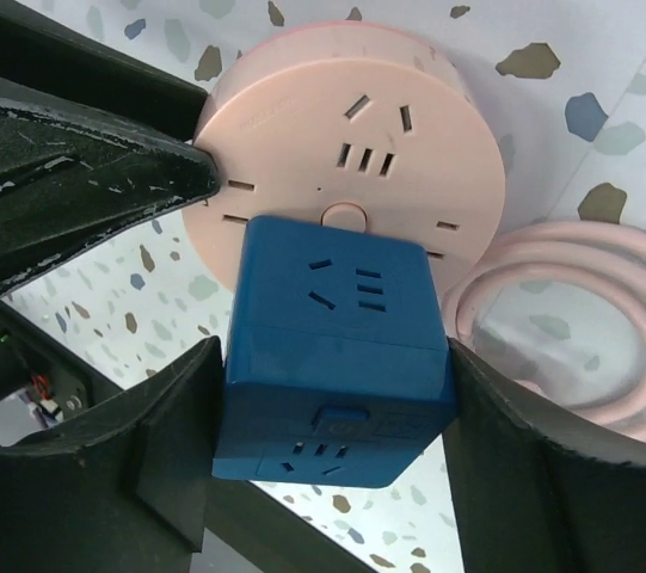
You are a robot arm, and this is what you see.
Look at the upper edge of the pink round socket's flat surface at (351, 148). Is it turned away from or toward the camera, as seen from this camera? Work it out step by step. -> Normal (right, down, forward): x=0.03, y=0.72, z=-0.69
Result: toward the camera
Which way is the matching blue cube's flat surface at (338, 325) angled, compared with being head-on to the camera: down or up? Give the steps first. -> Normal (right, down, forward): x=0.21, y=-0.66, z=-0.72
Result: up
